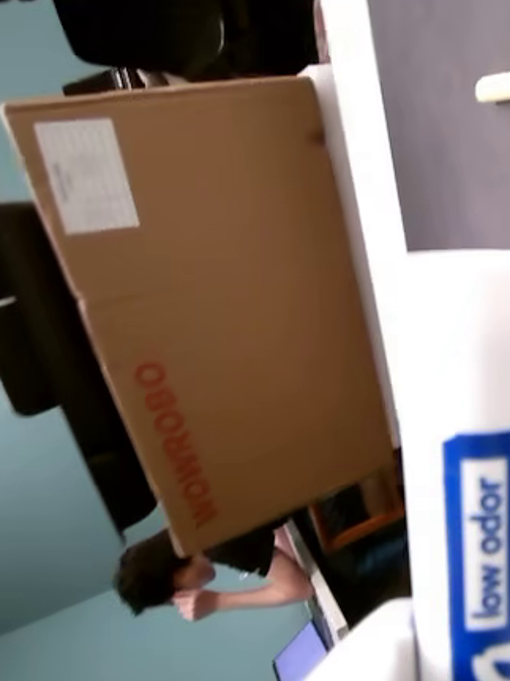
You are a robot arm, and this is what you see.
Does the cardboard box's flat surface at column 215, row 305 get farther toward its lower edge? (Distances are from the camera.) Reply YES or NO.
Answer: YES
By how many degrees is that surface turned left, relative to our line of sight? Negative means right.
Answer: -8
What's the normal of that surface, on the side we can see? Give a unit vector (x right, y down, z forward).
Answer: [0.20, 0.25, -0.95]
